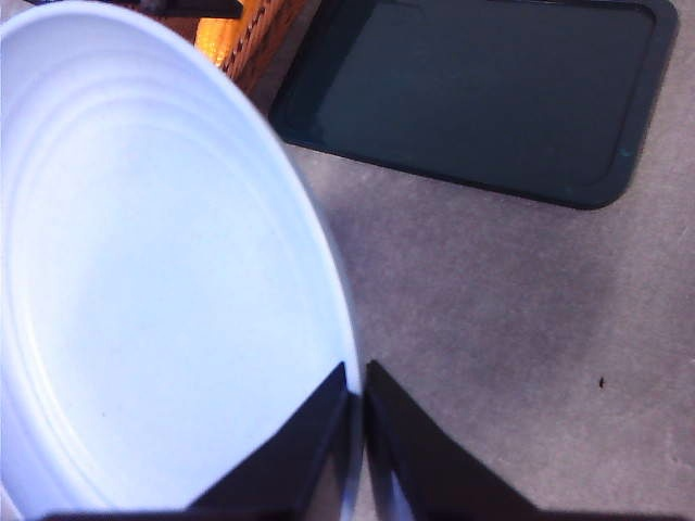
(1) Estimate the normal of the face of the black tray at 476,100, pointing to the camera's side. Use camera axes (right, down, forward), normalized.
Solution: (-0.31, -0.33, -0.89)
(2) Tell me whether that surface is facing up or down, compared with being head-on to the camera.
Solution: up
